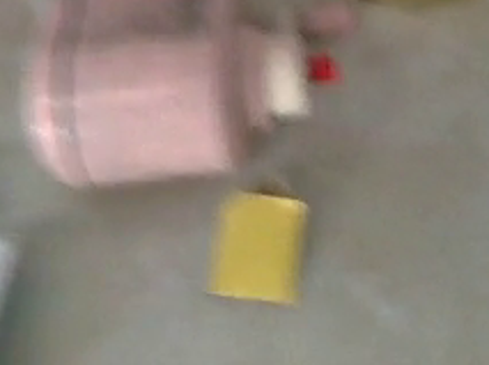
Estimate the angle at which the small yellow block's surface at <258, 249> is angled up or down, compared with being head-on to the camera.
up by 5 deg

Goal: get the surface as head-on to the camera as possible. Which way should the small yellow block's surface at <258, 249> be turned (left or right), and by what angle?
turn it right by 13 deg

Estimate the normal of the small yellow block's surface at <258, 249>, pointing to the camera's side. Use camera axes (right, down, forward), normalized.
(-0.24, -0.15, -0.96)

